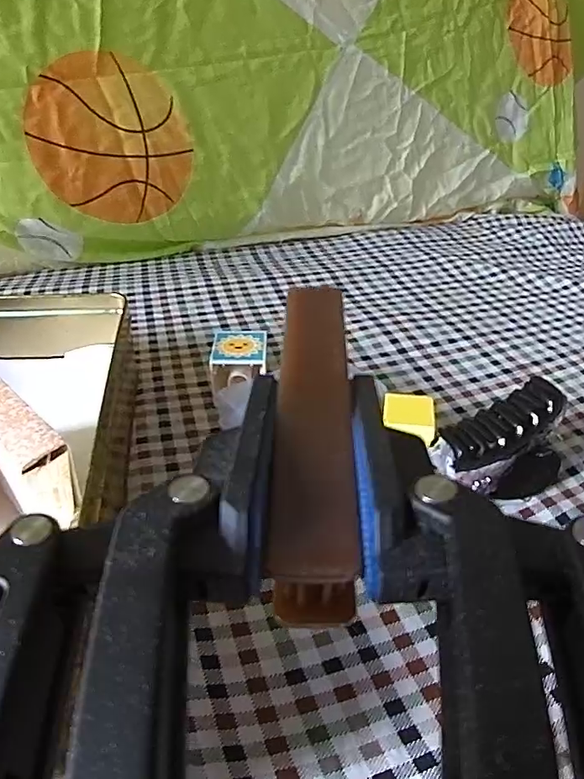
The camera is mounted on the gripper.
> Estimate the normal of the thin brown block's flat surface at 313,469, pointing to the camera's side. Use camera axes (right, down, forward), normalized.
(-0.01, -0.70, -0.71)
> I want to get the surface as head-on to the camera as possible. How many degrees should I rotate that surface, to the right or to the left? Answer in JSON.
{"turn": "left", "degrees": 1}
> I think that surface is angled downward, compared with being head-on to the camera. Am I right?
no
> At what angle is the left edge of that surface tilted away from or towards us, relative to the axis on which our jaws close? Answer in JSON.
{"direction": "none", "degrees": 0}
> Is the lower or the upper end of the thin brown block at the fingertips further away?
the upper end
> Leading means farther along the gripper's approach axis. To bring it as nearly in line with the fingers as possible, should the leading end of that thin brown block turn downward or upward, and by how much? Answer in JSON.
{"turn": "down", "degrees": 15}
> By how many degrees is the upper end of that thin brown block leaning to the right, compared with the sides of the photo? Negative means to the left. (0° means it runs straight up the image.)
1
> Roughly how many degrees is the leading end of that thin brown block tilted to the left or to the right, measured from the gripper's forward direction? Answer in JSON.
{"direction": "right", "degrees": 2}
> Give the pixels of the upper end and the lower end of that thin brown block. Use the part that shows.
318,286 and 311,592
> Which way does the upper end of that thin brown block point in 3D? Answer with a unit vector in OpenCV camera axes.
(0.05, -0.70, 0.71)
